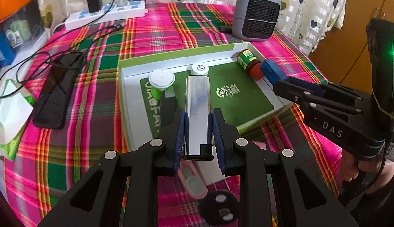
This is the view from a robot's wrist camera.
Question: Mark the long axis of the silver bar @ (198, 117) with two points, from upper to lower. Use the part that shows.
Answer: (196, 75) and (200, 160)

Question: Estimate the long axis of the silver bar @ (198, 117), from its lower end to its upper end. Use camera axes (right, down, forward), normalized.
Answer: x=-0.03, y=-0.93, z=0.37

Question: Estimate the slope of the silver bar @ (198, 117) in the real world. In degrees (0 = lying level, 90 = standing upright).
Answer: 8 degrees

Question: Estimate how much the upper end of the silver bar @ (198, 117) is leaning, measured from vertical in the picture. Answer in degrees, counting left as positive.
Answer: 2

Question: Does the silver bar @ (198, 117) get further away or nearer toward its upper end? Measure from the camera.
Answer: further away

